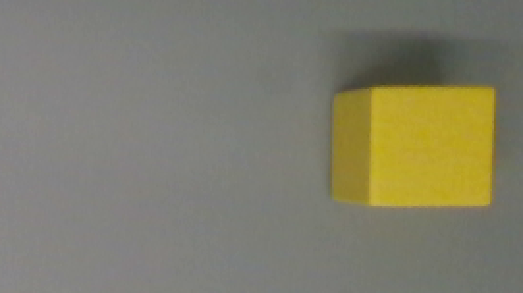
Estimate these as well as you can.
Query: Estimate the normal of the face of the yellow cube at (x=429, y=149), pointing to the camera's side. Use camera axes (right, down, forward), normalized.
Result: (0.25, -0.01, -0.97)
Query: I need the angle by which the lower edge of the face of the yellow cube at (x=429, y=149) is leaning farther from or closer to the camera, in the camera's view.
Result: 0°
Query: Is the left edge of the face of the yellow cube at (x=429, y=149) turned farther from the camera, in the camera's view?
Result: No
